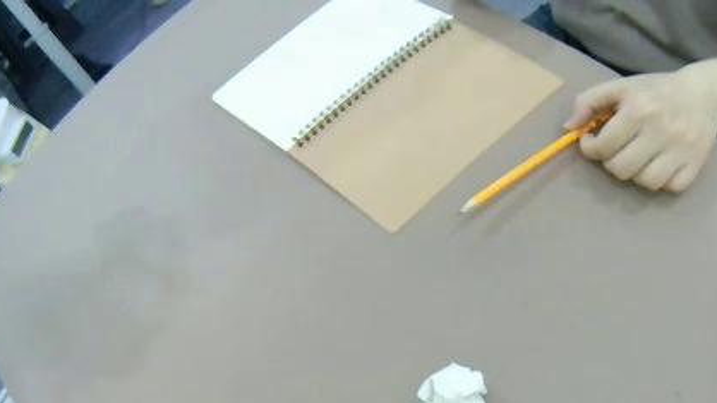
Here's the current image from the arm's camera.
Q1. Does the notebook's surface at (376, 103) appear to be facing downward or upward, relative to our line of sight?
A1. Upward

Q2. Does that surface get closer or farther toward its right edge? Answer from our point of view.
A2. Closer

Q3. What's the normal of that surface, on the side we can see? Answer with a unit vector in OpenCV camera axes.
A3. (-0.27, -0.53, -0.80)

